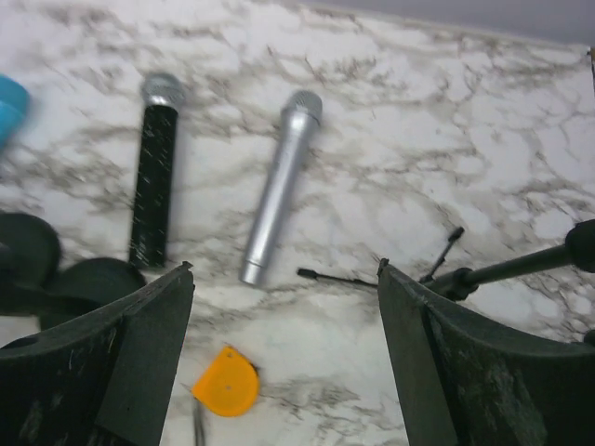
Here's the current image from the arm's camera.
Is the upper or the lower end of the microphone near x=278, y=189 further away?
upper
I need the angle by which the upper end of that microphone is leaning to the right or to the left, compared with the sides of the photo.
right by 17°
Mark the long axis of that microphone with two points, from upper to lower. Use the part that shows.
x=308, y=91 and x=249, y=284
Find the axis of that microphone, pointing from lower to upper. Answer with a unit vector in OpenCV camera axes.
x=0.27, y=-0.94, z=0.23
